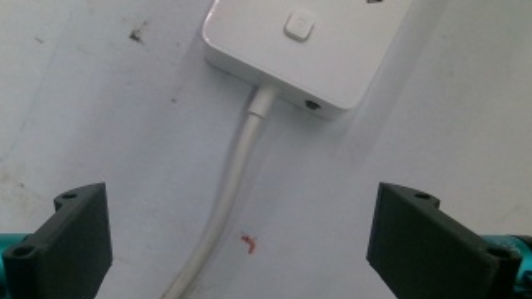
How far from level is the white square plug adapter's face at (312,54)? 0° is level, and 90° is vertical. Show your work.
Normal (right, down, forward): [0.09, -0.06, -0.99]
Up: [0.09, -0.09, -0.99]
Result: 2°
